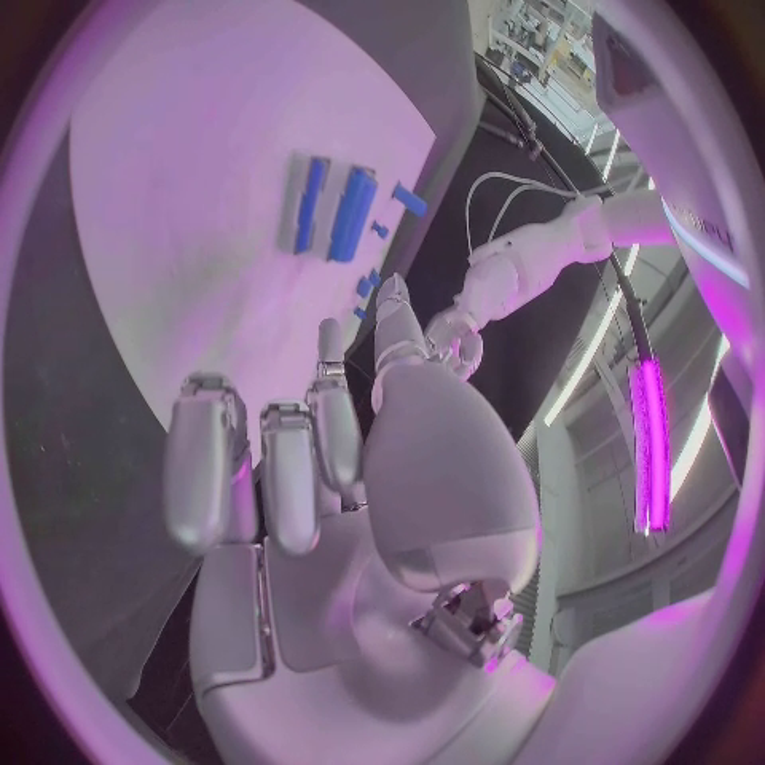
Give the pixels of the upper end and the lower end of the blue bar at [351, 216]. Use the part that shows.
[365, 170] and [339, 262]

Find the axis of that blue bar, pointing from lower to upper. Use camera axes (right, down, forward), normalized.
x=0.39, y=-0.54, z=-0.75

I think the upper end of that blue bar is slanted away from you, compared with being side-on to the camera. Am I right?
No.

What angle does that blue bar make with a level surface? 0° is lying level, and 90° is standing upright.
0°.

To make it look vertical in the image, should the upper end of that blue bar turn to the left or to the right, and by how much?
Turn it 16° to the left.

